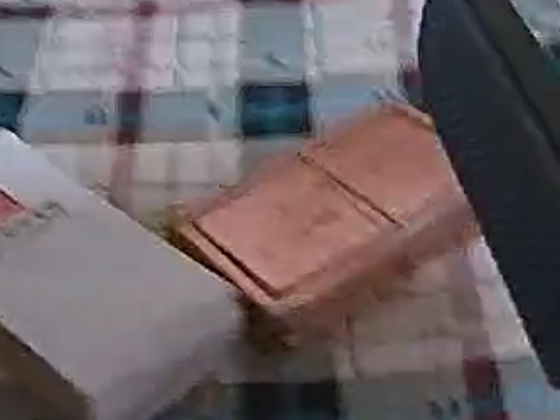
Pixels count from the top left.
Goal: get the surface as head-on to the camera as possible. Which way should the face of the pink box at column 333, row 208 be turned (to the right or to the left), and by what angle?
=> Turn it to the left by 3 degrees
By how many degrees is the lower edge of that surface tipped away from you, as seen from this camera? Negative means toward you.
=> -46
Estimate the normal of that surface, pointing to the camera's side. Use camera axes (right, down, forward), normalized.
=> [0.02, -0.72, -0.70]
